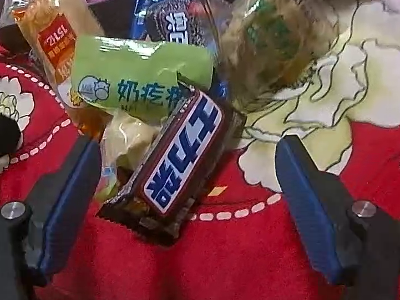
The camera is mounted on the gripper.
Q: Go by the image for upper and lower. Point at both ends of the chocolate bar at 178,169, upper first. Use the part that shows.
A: 222,98 and 132,238
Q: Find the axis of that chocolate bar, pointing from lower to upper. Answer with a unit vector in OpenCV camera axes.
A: [0.53, -0.85, 0.02]
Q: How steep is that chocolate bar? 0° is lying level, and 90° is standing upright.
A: 1°
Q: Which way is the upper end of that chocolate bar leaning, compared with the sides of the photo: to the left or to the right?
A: to the right
